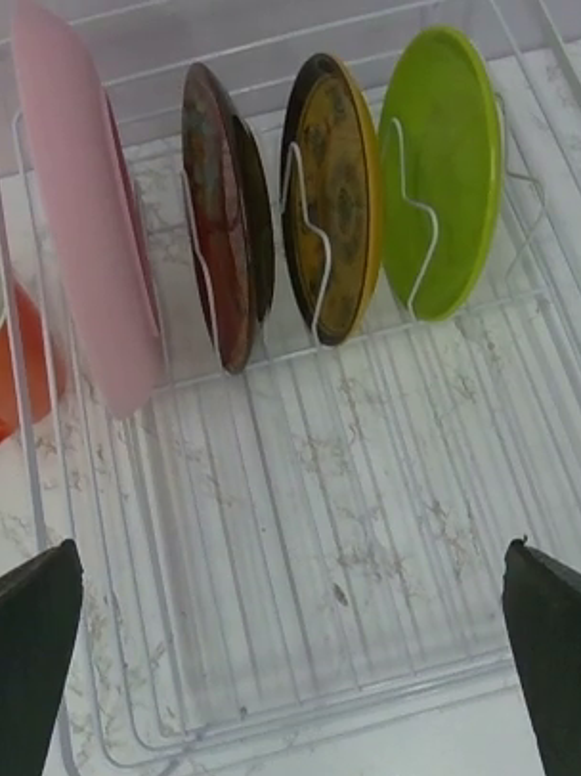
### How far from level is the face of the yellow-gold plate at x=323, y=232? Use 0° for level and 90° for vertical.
69°

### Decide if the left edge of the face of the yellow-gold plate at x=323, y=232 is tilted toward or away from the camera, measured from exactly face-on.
away from the camera

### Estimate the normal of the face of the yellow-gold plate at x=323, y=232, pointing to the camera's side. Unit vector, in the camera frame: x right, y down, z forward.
[-0.94, 0.07, -0.34]

